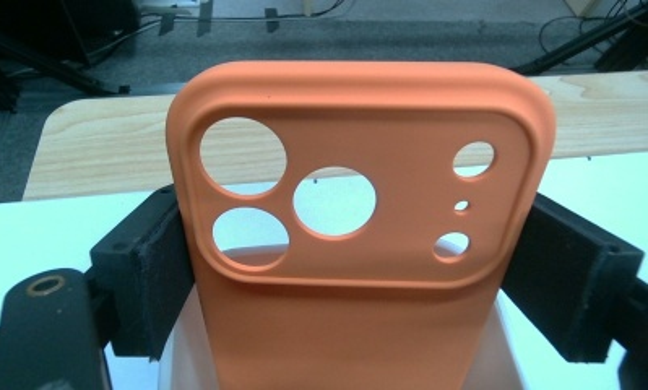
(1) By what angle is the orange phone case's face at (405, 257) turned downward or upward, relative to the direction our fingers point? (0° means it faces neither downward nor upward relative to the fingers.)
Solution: Downward by 10 degrees
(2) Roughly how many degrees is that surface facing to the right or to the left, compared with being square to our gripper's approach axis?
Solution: To the left by 2 degrees
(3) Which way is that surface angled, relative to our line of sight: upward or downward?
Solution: Downward
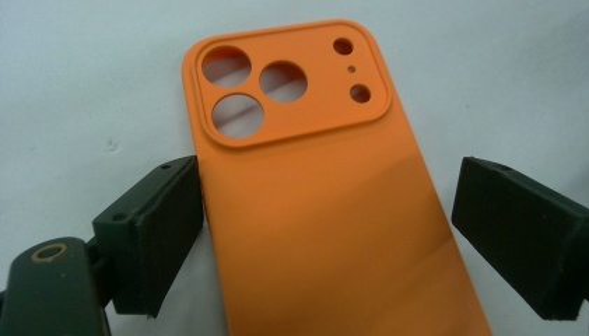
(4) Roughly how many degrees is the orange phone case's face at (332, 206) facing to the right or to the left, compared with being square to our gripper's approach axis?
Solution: To the right by 7 degrees
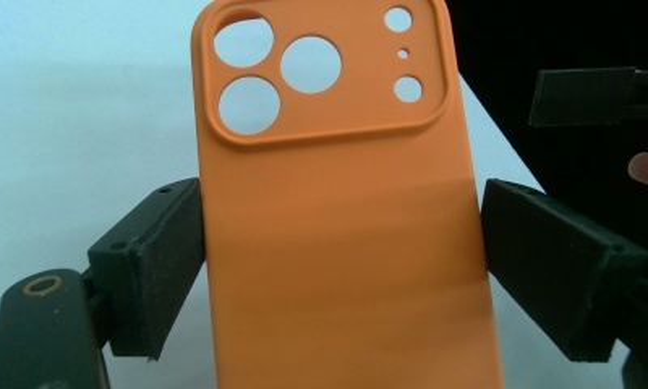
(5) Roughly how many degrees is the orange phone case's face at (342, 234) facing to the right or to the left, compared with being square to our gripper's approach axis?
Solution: 0 degrees
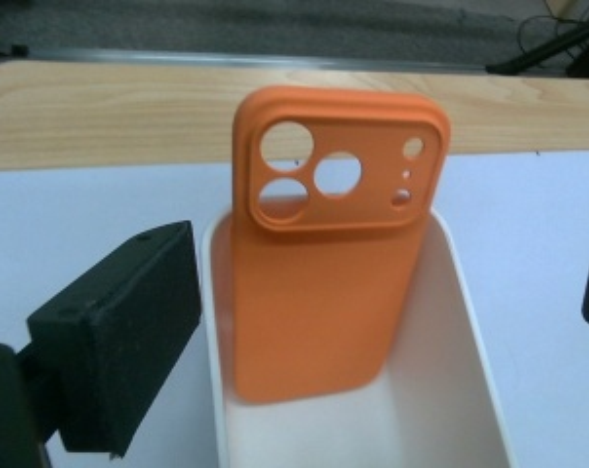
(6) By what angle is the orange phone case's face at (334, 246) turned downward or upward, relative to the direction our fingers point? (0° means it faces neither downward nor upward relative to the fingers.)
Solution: Downward by 20 degrees
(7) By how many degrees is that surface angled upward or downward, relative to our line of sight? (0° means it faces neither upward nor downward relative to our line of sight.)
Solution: Downward by 39 degrees
